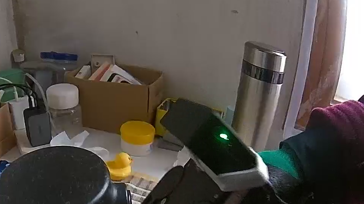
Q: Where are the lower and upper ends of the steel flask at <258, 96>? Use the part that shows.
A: <247, 147> and <264, 44>
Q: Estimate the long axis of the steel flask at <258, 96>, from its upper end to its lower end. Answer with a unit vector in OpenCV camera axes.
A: [-0.08, 0.92, 0.40]
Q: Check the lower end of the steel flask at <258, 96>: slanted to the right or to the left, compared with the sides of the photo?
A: left
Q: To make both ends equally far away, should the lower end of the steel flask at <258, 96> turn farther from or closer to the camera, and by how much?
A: turn it closer to the camera by 20°
